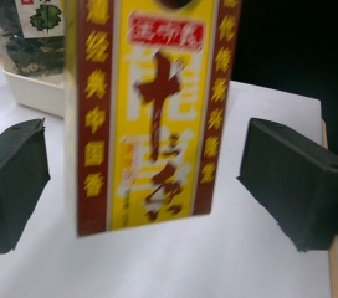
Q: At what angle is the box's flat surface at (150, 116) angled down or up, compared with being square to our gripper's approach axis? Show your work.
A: Normal (right, down, forward): [0.47, 0.26, -0.85]
Fingers: [-0.14, -0.30, 0.94]
Result: Up by 2 degrees
